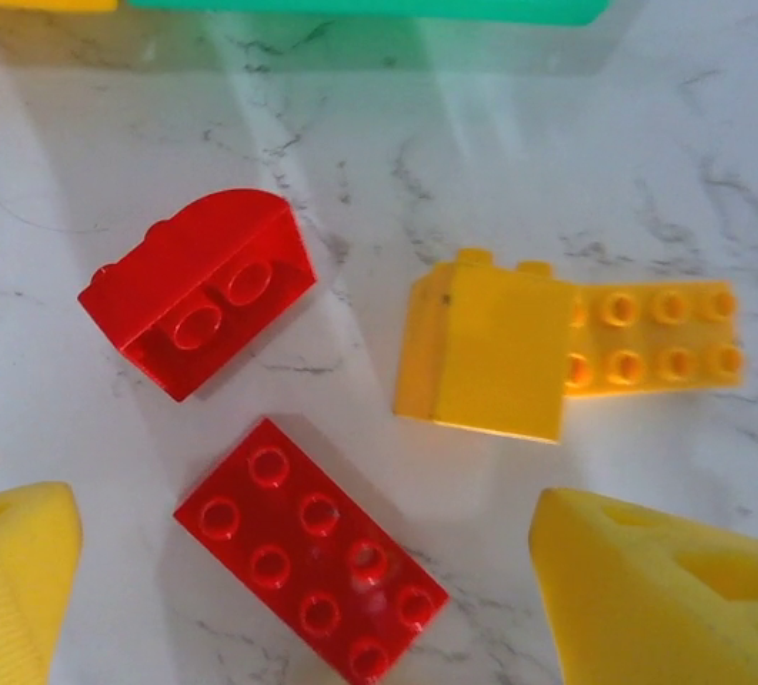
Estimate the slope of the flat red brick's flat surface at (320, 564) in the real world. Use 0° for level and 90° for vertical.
1 degree

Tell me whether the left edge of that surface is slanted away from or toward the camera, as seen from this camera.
toward the camera

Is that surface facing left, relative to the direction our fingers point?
no

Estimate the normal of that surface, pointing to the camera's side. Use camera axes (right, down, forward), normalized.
[0.26, -0.08, -0.96]

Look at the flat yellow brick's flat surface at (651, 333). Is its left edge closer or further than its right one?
closer

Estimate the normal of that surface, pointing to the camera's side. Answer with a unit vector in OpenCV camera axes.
[0.26, -0.08, -0.96]

